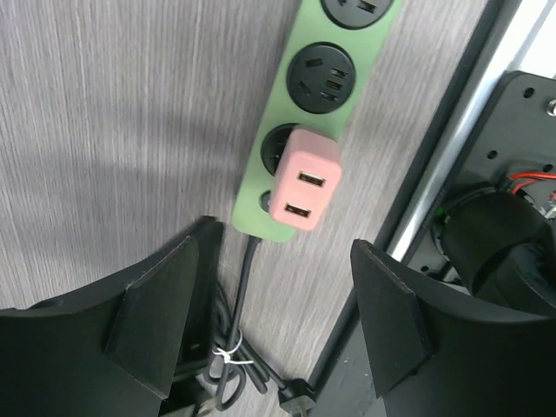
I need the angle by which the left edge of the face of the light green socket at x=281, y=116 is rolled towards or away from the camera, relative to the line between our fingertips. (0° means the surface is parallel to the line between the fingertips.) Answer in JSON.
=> {"direction": "away", "degrees": 3}
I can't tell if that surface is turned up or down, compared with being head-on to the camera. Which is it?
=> down
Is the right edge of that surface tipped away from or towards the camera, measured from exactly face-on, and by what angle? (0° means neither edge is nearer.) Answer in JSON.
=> {"direction": "towards", "degrees": 3}
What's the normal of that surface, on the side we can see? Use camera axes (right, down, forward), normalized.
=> x=-0.06, y=0.51, z=-0.86
